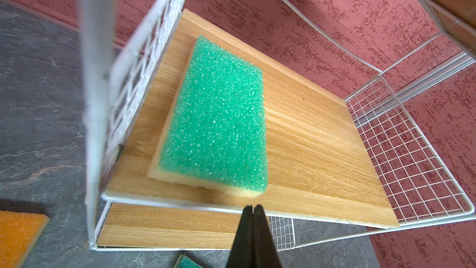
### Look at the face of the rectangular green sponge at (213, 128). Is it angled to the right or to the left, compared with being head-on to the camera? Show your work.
Normal (right, down, forward): [0.48, -0.46, -0.75]
Result: to the right

